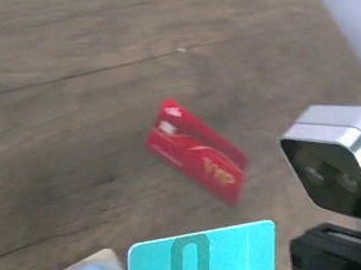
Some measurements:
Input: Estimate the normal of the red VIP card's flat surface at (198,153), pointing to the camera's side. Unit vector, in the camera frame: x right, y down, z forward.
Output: [0.55, -0.45, -0.70]
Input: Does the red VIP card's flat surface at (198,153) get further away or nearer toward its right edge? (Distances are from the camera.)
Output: Further away.
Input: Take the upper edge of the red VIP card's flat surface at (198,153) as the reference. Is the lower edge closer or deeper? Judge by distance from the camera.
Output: Closer.
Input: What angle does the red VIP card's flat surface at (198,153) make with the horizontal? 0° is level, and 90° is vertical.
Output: 0°.
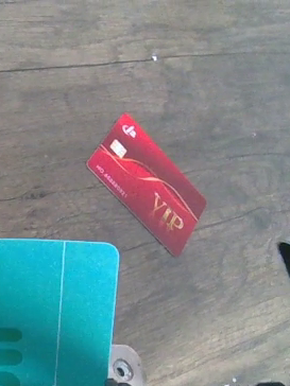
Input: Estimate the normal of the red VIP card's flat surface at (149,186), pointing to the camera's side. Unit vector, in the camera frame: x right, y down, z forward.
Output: [0.67, -0.30, -0.68]
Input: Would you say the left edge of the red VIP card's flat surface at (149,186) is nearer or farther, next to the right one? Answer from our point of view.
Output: Nearer.
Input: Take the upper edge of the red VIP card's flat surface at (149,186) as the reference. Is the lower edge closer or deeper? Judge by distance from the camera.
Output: Closer.
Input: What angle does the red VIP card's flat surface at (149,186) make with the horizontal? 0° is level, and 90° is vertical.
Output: 0°.
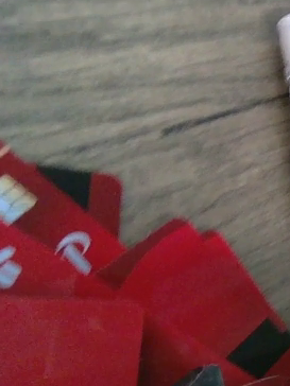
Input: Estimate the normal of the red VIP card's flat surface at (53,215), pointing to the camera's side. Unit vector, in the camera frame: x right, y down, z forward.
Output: [0.15, -0.27, -0.95]
